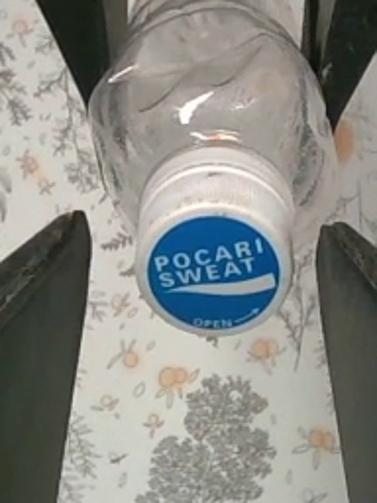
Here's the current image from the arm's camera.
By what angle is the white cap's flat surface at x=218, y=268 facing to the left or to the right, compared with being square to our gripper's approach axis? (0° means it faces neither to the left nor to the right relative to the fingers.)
0°
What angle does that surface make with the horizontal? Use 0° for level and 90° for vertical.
45°
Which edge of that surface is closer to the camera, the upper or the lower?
upper
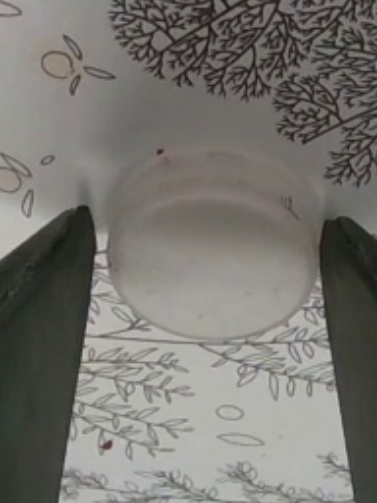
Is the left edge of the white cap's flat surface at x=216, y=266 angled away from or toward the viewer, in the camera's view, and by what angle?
0°
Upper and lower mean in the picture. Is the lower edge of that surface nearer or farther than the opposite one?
farther
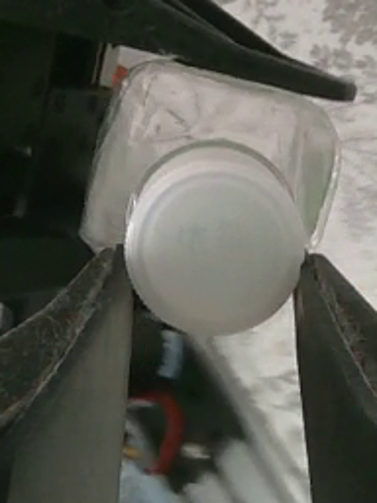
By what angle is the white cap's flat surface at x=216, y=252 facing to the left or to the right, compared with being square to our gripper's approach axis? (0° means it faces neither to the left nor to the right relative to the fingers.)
right by 7°
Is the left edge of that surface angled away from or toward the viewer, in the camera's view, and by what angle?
toward by 4°
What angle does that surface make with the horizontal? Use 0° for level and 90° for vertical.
55°
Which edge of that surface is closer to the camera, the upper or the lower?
upper
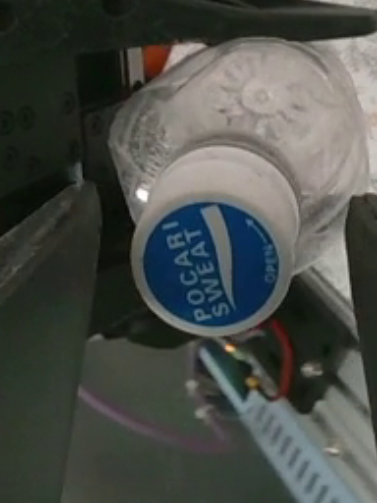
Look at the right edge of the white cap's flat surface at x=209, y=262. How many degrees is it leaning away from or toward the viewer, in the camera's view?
toward by 8°
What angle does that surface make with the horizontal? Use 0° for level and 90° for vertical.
53°
